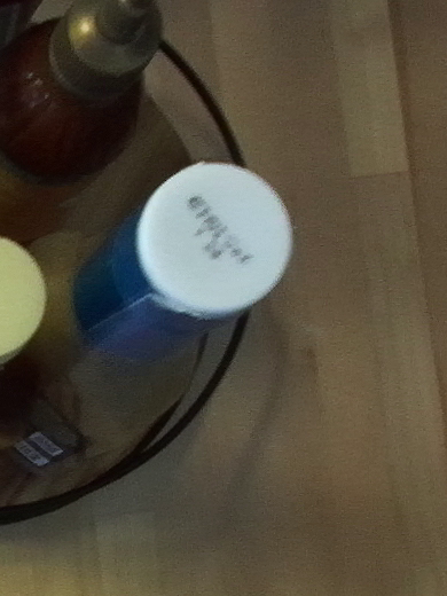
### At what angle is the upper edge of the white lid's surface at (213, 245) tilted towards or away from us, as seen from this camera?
20 degrees away from us.

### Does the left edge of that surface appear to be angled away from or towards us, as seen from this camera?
Towards us.

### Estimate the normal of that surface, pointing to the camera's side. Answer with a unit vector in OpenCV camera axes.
x=0.38, y=-0.29, z=-0.88

